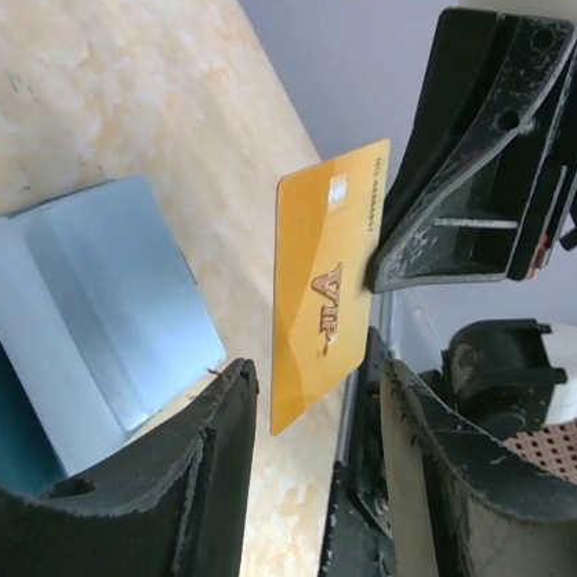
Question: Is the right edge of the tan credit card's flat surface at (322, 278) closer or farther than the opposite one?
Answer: farther

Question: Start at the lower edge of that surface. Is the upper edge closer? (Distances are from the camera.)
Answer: yes

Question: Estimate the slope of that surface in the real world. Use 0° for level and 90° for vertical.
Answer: 40°

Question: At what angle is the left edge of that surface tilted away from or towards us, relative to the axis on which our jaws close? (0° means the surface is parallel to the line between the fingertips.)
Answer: towards us by 51°

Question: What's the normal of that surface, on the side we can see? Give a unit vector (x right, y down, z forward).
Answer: x=0.75, y=0.34, z=-0.56

